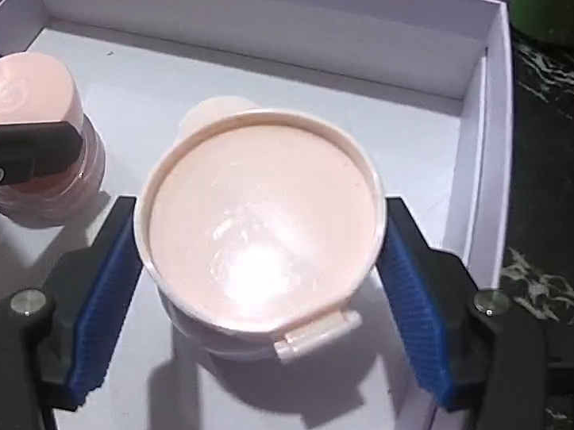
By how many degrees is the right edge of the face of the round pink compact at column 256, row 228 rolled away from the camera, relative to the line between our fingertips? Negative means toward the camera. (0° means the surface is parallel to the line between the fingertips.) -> -5
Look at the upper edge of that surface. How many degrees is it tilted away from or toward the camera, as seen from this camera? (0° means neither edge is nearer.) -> Away by 27 deg
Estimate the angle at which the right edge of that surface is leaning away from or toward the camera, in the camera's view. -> Toward by 6 deg
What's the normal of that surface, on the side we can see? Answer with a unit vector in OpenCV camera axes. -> [-0.04, -0.48, -0.88]
